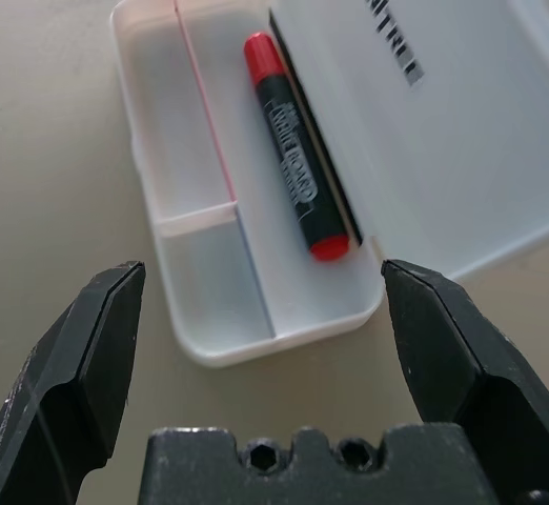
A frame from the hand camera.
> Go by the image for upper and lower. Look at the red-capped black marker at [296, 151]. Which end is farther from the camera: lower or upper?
The upper end.
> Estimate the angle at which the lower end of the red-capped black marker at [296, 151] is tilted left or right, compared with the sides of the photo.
20° right.
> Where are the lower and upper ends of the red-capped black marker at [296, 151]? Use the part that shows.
[335, 259] and [253, 34]
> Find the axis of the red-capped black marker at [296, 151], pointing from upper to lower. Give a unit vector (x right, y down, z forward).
[0.28, 0.90, -0.33]
